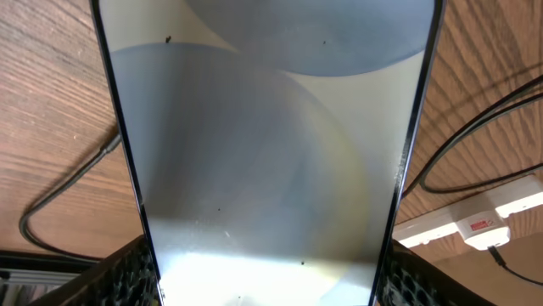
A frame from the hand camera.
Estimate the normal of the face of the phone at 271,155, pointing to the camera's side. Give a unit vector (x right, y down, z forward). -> (-0.04, 0.40, -0.92)
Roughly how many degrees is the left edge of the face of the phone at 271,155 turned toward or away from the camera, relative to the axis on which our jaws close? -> 2° away
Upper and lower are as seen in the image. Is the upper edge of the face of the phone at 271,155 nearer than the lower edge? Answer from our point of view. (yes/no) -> Yes
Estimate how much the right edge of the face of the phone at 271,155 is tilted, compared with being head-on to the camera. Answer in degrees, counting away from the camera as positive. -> -2
